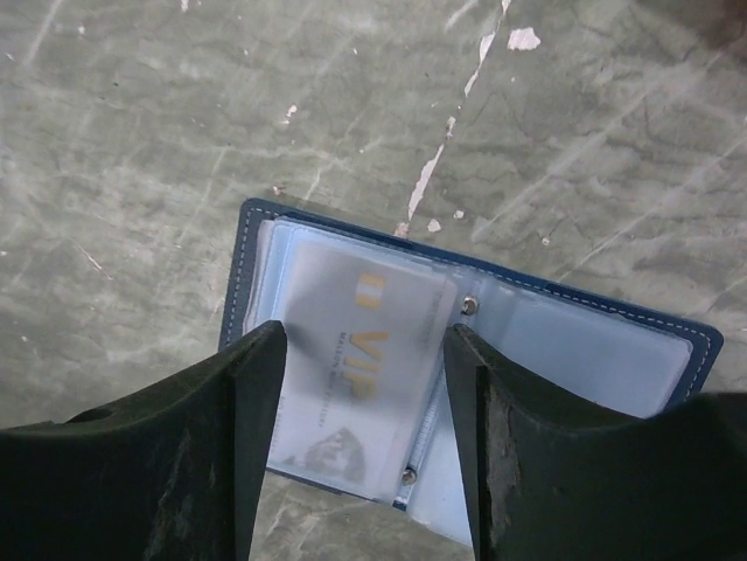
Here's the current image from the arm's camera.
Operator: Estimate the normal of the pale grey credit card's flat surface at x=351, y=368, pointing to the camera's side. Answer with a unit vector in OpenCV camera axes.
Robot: x=-0.15, y=0.28, z=-0.95
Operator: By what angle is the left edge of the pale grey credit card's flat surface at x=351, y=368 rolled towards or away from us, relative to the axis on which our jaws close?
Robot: Away by 8°
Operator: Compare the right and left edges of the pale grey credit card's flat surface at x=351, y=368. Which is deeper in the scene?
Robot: Left
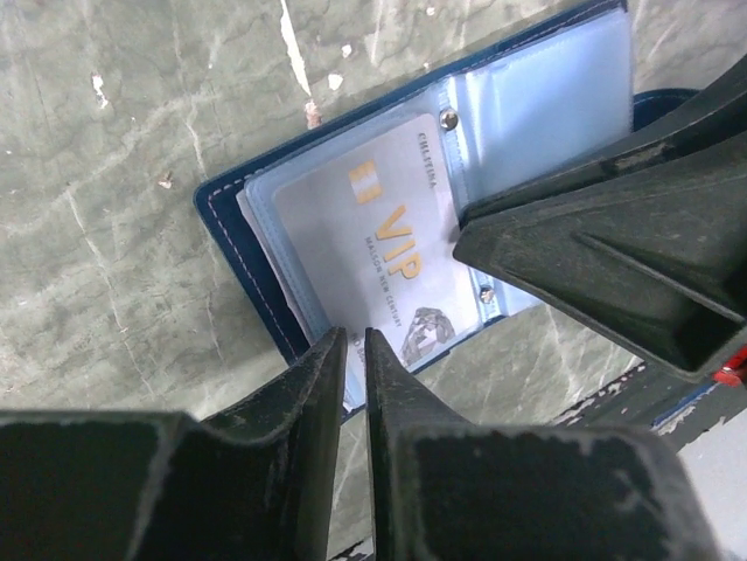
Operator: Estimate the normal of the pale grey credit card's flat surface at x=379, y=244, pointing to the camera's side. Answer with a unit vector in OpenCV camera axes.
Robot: x=0.48, y=0.38, z=-0.79
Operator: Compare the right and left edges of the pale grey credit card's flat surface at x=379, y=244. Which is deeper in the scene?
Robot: Right
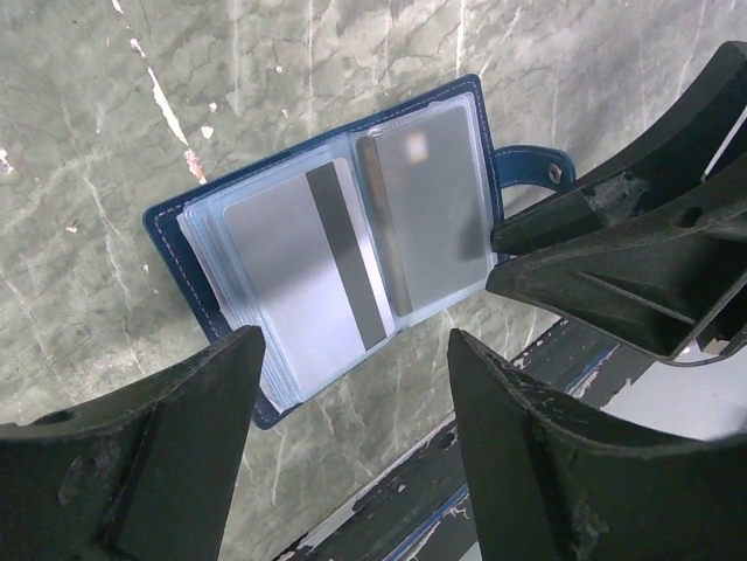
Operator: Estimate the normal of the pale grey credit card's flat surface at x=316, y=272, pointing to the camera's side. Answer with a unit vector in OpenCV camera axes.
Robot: x=0.54, y=0.26, z=-0.80
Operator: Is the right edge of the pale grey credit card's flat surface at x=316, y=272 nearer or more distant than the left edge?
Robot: More distant
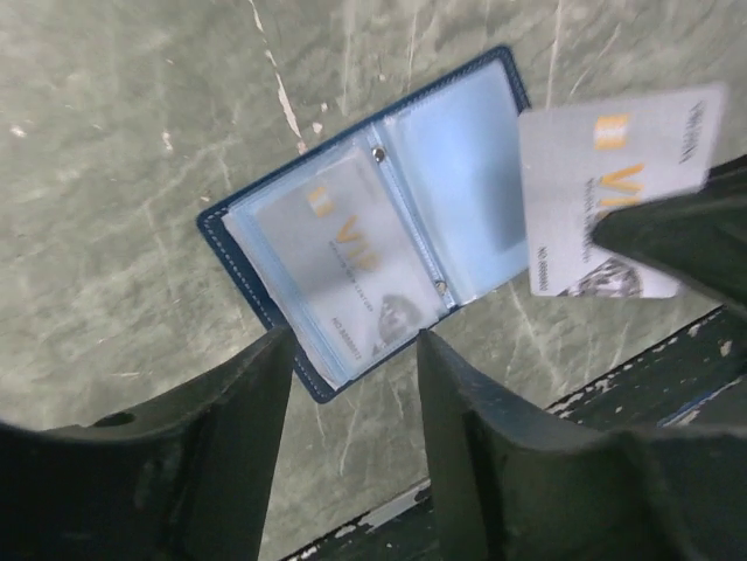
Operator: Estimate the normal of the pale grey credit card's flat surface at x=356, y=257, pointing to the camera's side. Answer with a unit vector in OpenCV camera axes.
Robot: x=0.36, y=0.24, z=-0.90
